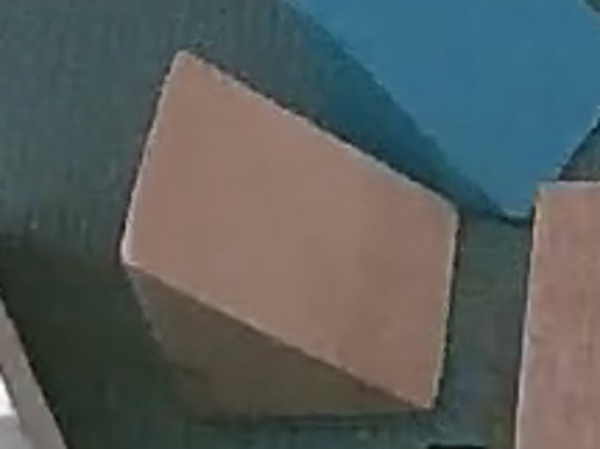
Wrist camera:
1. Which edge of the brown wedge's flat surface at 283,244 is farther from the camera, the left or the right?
Right
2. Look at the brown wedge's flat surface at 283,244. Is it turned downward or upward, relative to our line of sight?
Up
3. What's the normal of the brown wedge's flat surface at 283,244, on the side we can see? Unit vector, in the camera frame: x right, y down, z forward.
x=0.51, y=-0.38, z=-0.77
